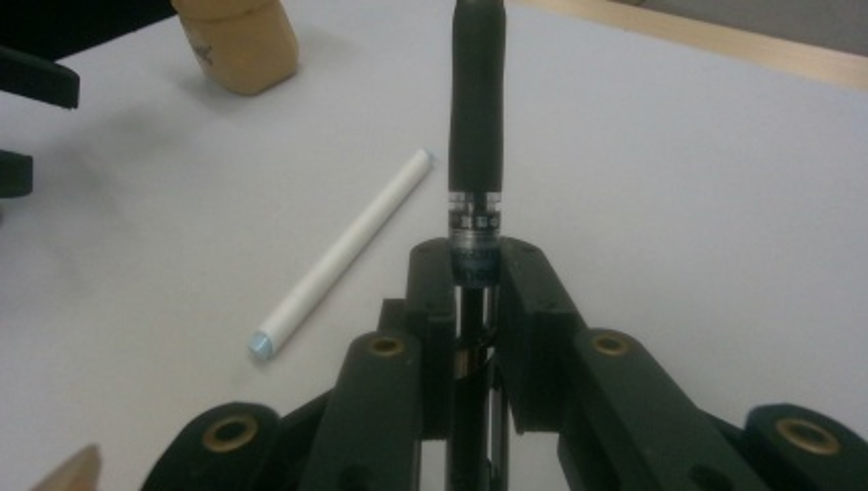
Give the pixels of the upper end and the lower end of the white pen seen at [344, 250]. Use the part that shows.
[428, 153] and [254, 354]
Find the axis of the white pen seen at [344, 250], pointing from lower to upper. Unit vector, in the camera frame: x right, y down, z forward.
(0.50, -0.69, 0.53)
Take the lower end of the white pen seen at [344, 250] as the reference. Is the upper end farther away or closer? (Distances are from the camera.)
Farther away
